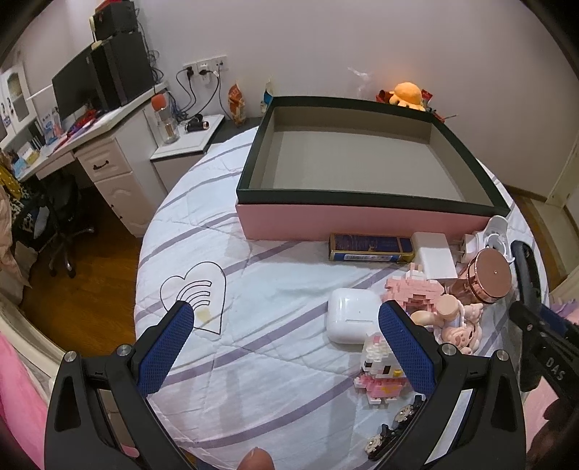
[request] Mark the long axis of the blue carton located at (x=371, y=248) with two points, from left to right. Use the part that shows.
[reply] (x=328, y=248) and (x=413, y=249)
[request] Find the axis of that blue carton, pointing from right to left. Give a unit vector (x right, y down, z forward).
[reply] (-1.00, -0.02, 0.08)
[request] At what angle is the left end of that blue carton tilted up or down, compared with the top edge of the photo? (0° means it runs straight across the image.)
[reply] 1° up
